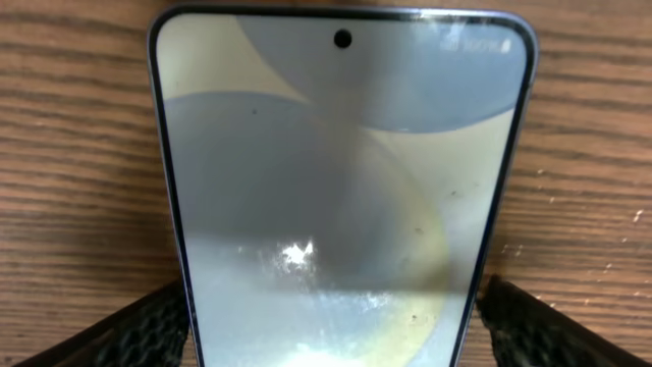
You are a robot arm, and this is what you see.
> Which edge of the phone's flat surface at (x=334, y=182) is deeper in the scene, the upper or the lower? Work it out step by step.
Normal (right, down, forward): (-0.01, 0.37, -0.93)
Result: Lower
